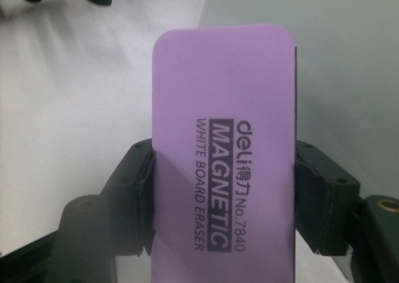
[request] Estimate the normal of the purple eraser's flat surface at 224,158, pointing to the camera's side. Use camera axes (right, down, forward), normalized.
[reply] x=-0.15, y=-0.02, z=-0.99
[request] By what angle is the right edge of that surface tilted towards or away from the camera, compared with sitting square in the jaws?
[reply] 9° towards the camera
